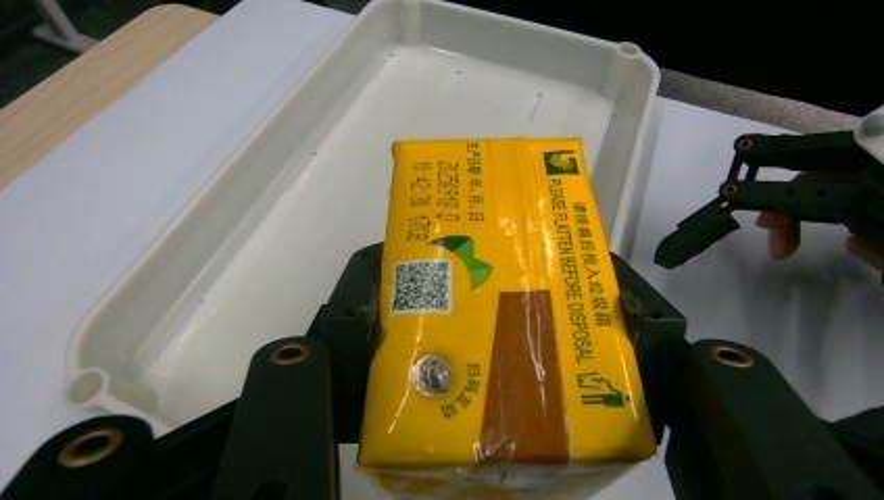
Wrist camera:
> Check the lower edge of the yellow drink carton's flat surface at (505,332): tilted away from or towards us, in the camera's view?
towards
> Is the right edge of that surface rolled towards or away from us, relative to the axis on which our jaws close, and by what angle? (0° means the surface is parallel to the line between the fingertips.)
away by 1 degree
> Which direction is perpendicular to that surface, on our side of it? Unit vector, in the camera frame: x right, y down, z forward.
(0.02, -0.52, -0.85)
